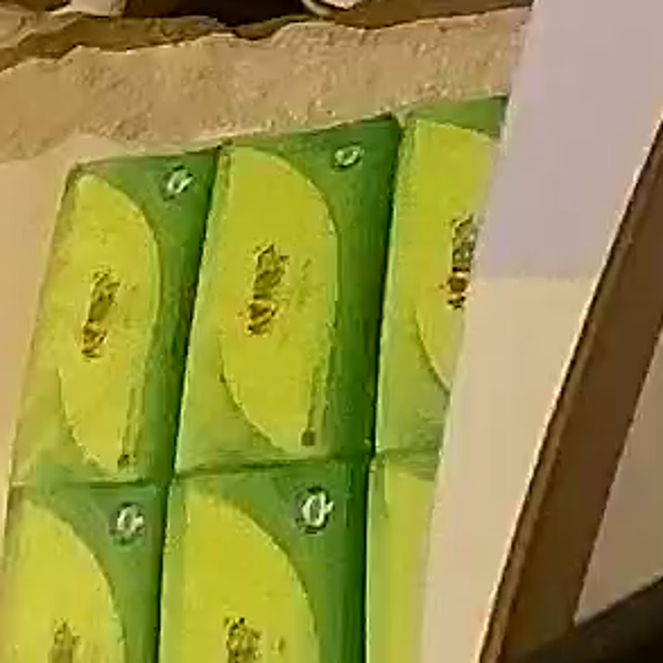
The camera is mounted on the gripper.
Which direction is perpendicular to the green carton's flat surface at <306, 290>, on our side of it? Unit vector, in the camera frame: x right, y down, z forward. x=-0.46, y=-0.49, z=-0.74
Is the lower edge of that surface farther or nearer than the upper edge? Nearer
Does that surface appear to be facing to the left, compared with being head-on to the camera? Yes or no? Yes
